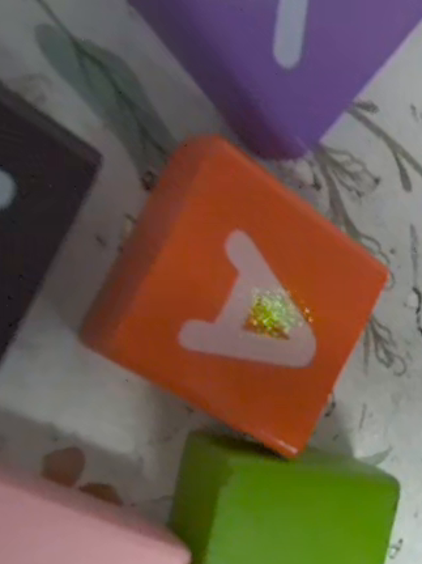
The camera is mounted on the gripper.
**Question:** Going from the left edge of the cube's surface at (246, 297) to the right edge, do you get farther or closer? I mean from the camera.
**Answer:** Farther.

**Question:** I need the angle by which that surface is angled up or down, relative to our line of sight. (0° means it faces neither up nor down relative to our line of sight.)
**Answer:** Down by 6 degrees.

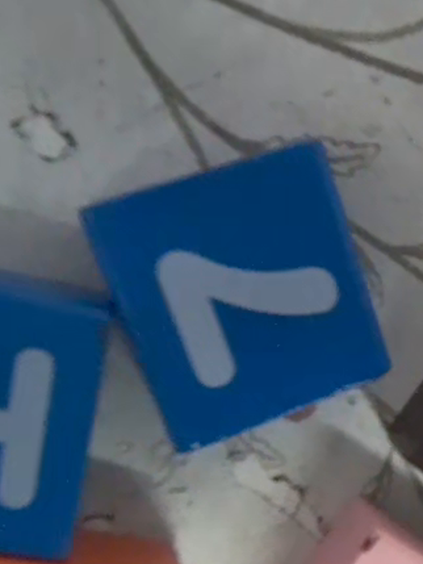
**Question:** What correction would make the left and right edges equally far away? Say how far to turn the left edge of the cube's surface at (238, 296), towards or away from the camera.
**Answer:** Turn it away from the camera by 4 degrees.

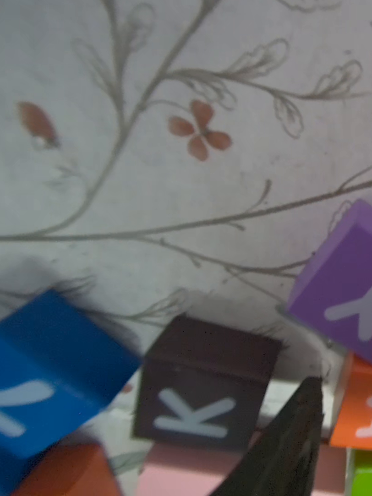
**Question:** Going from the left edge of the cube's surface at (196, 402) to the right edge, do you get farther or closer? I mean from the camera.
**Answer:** Closer.

